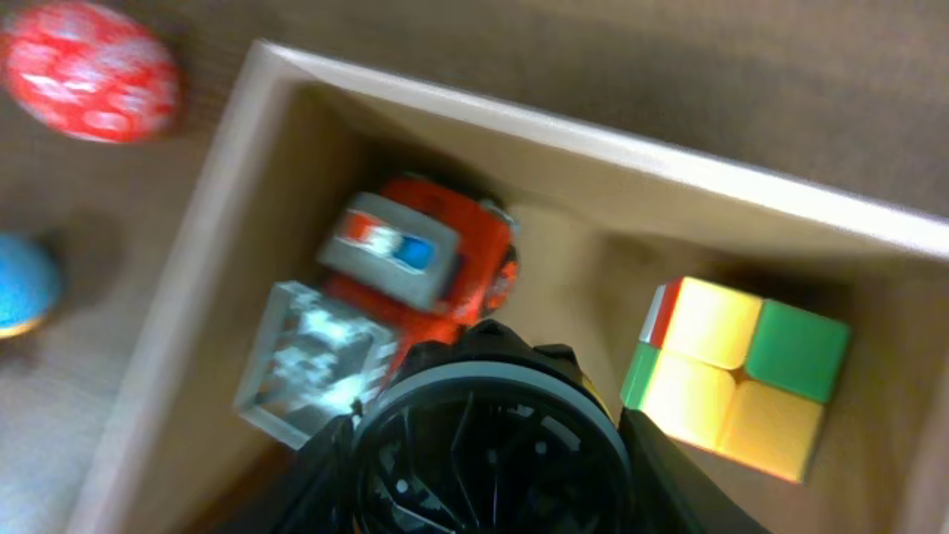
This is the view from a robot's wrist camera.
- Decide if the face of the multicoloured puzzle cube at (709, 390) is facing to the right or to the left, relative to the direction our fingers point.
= left
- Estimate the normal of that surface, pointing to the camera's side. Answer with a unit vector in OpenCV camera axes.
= (-0.22, -0.19, -0.96)
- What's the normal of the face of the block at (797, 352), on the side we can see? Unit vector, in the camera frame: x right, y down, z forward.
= (-0.29, -0.13, -0.95)
